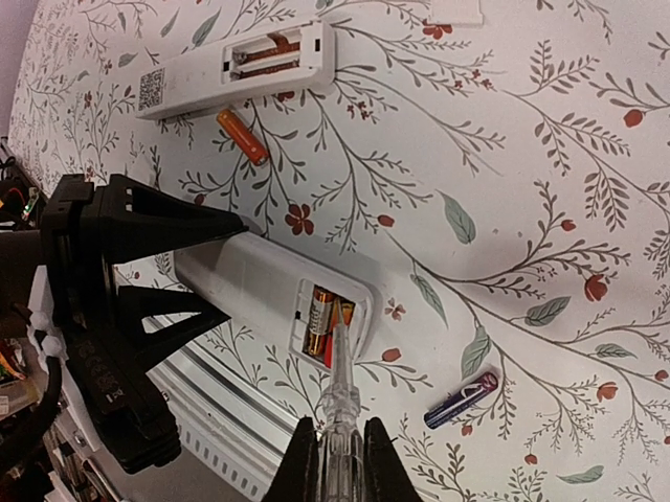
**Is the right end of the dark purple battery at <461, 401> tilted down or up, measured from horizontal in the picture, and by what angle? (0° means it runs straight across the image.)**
up by 33°

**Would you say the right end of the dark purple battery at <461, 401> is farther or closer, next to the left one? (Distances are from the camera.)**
closer

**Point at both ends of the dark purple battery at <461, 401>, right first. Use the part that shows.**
<496, 376> and <425, 423>

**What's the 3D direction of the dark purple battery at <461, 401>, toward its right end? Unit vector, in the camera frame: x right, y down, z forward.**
[0.63, -0.67, -0.39]

